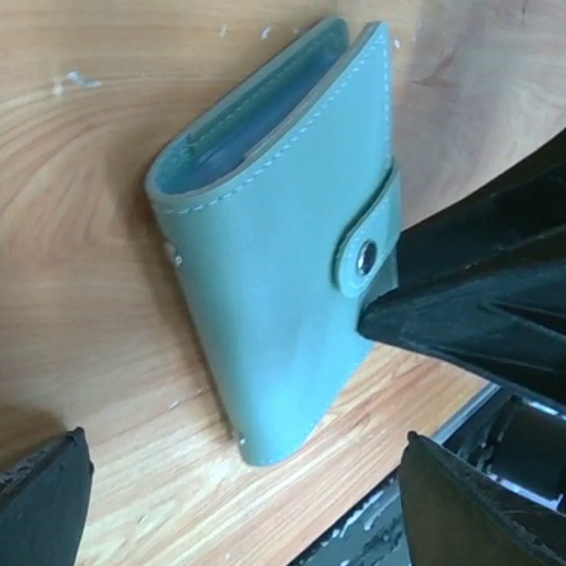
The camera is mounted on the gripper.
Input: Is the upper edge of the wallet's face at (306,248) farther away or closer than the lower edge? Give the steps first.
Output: Normal (right, down, forward): (0.78, 0.35, -0.51)
Result: Closer
